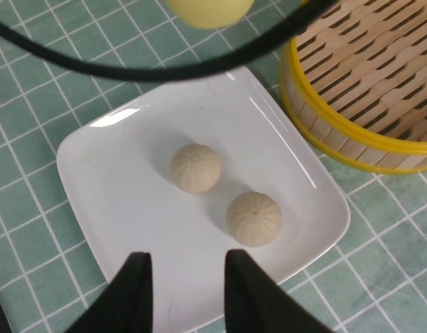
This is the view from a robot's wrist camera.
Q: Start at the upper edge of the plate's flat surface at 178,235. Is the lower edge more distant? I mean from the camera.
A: No
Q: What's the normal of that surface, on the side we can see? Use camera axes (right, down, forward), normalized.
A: (0.02, -0.37, -0.93)
